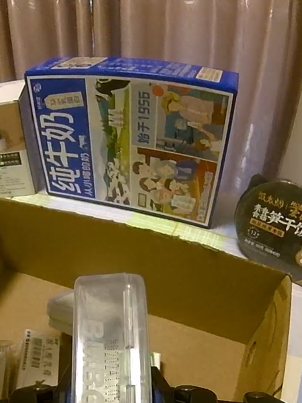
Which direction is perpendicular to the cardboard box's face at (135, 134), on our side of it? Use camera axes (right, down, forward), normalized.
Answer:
(-0.26, 0.58, -0.77)
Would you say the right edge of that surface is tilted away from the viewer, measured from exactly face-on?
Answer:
No.
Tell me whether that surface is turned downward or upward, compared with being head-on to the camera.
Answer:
Downward.
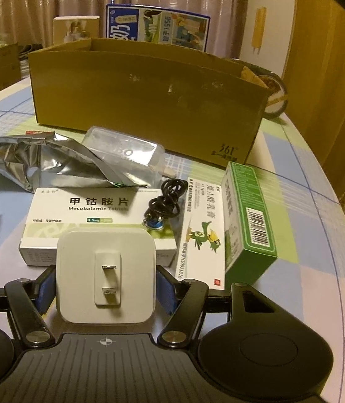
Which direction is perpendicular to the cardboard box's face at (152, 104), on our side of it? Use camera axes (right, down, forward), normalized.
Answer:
(-0.19, 0.66, -0.73)
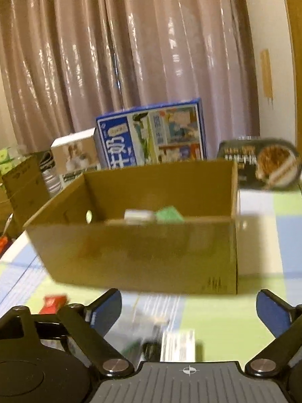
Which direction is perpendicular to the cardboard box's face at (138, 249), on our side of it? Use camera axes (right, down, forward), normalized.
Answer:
(-0.28, 0.50, -0.82)
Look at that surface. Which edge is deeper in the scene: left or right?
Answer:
The left edge.
